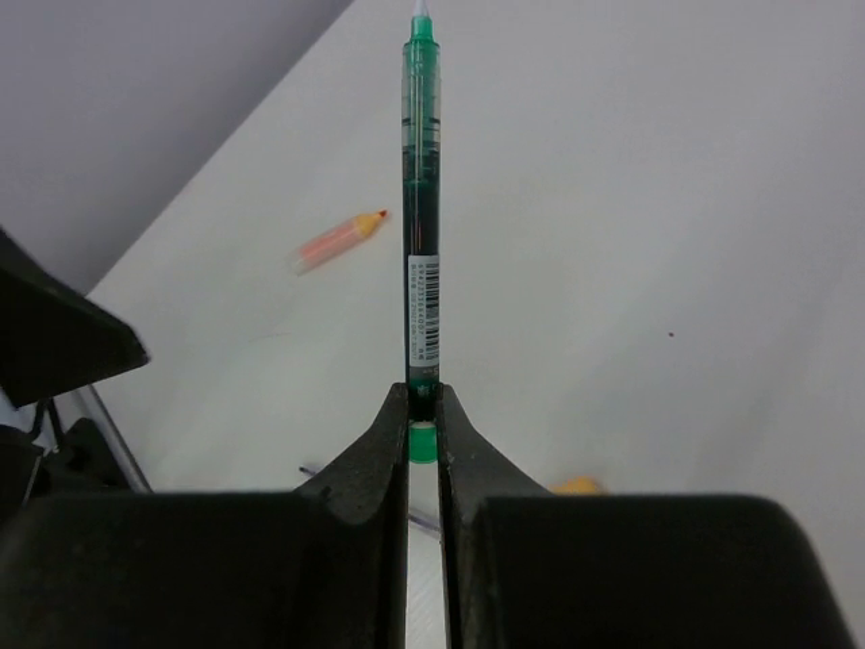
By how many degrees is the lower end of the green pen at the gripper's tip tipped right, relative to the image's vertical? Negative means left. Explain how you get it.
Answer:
Ends: lower (421, 419); upper (423, 0)
Result: 0
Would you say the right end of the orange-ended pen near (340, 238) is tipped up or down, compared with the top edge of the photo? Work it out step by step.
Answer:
Ends: right (387, 212); left (292, 265)
Result: Up.
